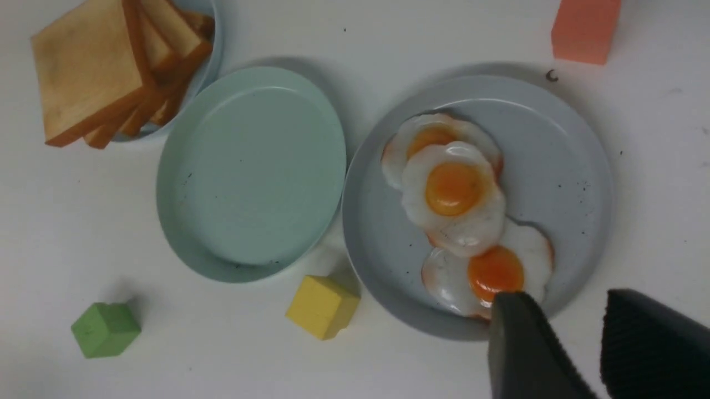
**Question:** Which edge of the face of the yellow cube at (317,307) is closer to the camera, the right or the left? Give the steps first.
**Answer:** Normal (right, down, forward): x=-0.38, y=-0.18, z=-0.91
Result: Right

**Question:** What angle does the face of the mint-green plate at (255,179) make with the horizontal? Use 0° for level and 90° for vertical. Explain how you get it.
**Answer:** Normal (right, down, forward): x=-0.39, y=-0.18, z=-0.90
Up: x=-0.39, y=-0.19, z=-0.90
Result: 0 deg

